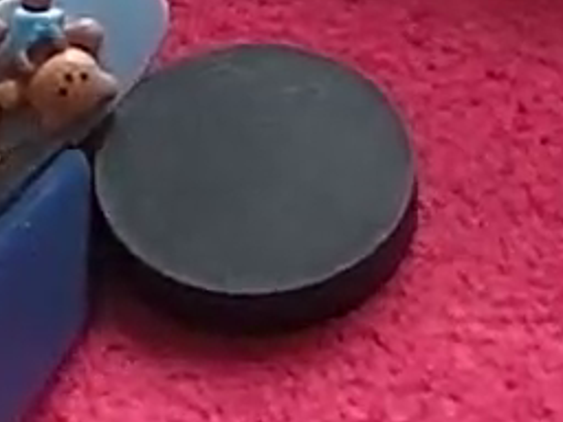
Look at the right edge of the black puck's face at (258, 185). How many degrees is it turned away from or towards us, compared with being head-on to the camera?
1 degree towards
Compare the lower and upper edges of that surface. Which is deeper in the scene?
upper
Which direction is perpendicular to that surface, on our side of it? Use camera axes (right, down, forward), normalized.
x=0.00, y=-0.60, z=-0.80
